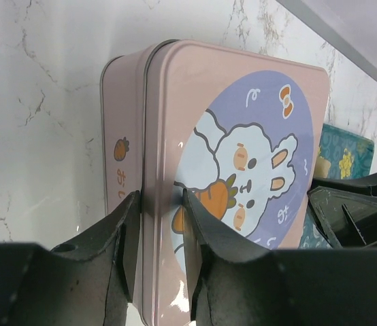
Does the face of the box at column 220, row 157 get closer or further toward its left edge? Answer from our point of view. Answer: Closer
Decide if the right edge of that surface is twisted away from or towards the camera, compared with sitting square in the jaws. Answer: Away from the camera
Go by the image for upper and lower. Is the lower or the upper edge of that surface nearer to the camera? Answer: The upper edge
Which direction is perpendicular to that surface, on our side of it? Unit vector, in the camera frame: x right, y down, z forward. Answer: x=0.67, y=0.21, z=-0.71
